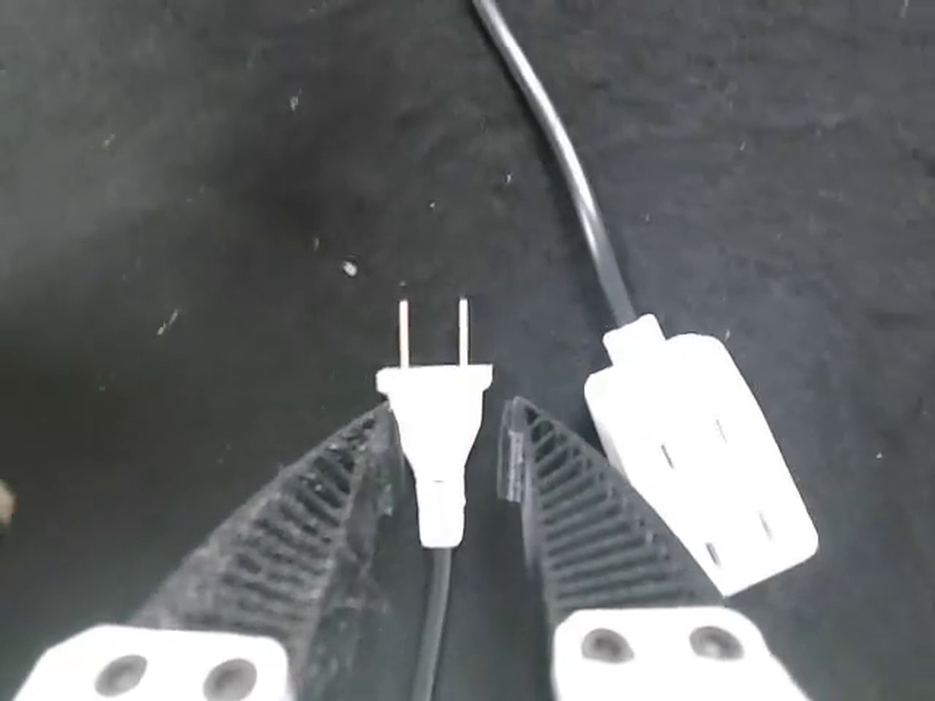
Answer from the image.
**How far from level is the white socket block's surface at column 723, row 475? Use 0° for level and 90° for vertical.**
4°

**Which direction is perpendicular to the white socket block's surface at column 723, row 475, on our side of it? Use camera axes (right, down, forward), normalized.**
(-0.03, -0.02, -1.00)

